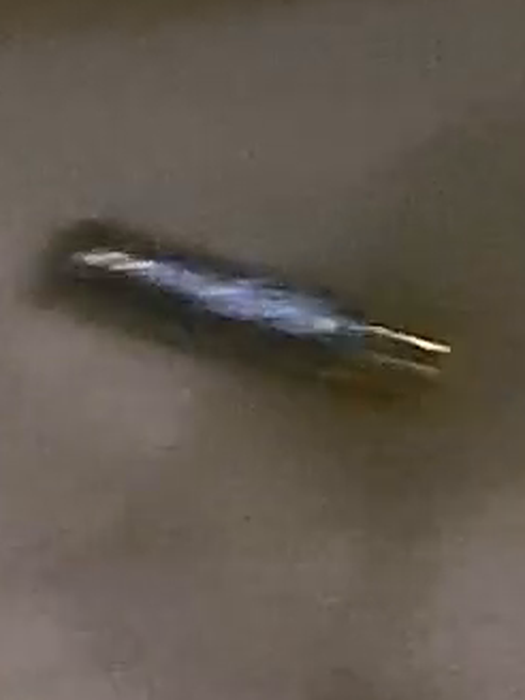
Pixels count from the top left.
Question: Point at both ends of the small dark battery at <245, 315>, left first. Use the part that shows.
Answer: <49, 247> and <444, 374>

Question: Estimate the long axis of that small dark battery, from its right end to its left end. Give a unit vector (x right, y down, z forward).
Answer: [-0.92, -0.30, -0.25]

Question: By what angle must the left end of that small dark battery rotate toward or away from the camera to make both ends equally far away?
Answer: turn it 14 degrees away from the camera

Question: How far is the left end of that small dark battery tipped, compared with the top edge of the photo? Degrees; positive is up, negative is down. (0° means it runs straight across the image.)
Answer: 18

